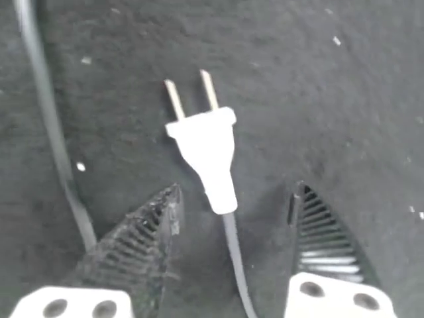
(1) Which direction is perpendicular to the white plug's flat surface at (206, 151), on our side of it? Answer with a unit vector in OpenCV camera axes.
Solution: (0.01, 0.35, -0.94)
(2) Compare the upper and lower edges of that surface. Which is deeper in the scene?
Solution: Lower
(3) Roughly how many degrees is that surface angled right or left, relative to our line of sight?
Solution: Left by 1°
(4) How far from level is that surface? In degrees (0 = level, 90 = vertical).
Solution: 6°
